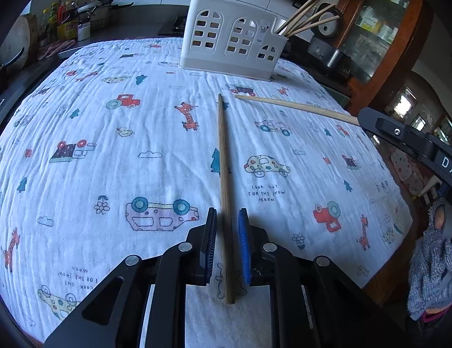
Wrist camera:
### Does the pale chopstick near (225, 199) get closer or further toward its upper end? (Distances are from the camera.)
Further

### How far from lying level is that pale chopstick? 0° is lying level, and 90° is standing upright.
1°

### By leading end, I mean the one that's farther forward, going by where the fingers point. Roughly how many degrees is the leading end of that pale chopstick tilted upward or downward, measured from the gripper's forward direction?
Up by 40°

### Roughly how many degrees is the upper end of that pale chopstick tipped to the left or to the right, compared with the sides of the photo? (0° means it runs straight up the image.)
Left by 3°

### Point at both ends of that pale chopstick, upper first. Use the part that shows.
(220, 93) and (230, 304)

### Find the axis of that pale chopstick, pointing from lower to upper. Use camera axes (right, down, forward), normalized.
(-0.04, -0.83, 0.55)

